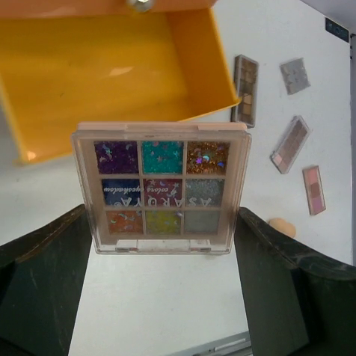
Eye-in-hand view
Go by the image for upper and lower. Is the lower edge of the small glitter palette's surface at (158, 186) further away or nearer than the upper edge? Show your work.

Normal (right, down, forward): [0.02, 0.53, -0.85]
Result: Further away

